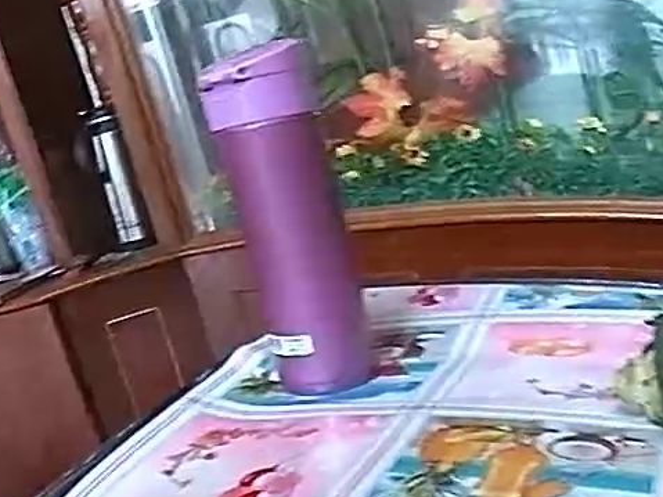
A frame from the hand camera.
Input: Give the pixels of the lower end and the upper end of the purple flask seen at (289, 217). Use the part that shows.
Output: (332, 392) and (241, 47)
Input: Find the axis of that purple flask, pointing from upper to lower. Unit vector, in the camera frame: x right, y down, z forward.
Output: [0.20, 0.97, 0.16]
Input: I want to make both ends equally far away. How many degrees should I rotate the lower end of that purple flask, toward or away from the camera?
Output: Turn it 7 degrees toward the camera
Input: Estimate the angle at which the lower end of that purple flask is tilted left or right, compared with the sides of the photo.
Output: 15 degrees right
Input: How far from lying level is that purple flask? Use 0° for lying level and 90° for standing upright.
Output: 89 degrees
